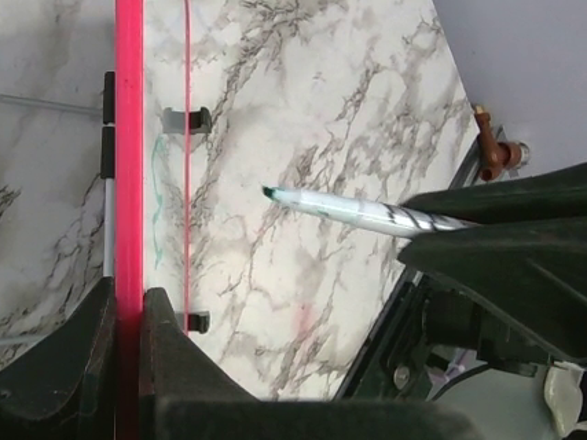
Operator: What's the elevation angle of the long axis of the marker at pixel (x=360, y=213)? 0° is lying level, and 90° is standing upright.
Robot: 38°
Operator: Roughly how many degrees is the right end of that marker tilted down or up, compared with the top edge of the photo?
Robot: down by 11°
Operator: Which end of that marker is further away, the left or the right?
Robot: right
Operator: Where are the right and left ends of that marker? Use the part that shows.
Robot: (x=472, y=234) and (x=261, y=194)
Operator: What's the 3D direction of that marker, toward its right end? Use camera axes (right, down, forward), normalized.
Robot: x=0.96, y=0.19, z=0.21
